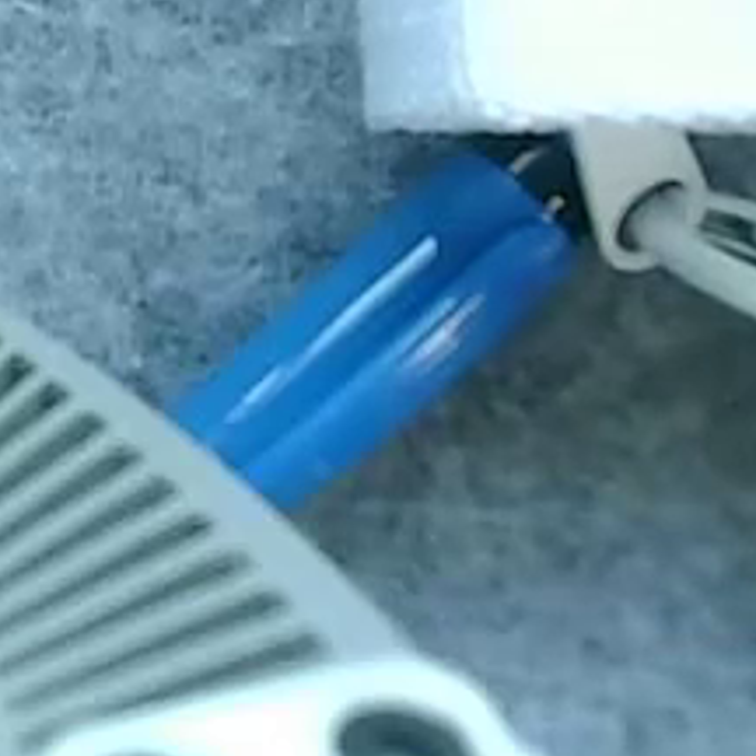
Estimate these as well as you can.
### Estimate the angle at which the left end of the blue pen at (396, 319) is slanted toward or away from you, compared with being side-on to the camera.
toward by 5°

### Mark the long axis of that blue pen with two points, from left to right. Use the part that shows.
(222, 472) and (578, 160)

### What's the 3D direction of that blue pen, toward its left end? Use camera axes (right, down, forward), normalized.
x=-0.74, y=0.67, z=-0.06

